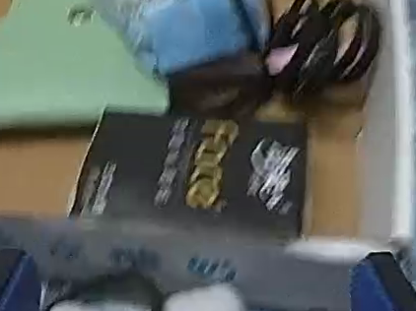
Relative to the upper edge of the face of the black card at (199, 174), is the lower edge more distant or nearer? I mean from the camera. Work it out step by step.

Normal (right, down, forward): x=-0.03, y=-0.64, z=-0.77
Result: Nearer

